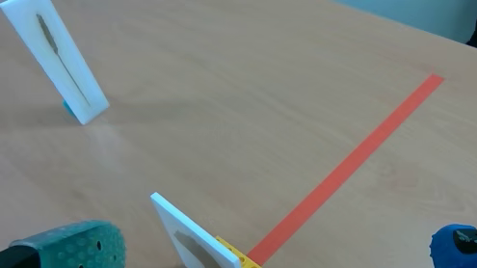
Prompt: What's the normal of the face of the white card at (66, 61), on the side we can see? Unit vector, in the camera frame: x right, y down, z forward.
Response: (0.81, 0.33, -0.49)

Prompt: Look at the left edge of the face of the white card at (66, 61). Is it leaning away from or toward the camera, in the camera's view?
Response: Toward the camera.

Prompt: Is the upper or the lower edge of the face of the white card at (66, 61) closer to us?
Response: The upper edge.

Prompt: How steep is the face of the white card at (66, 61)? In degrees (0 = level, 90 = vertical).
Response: 86°.

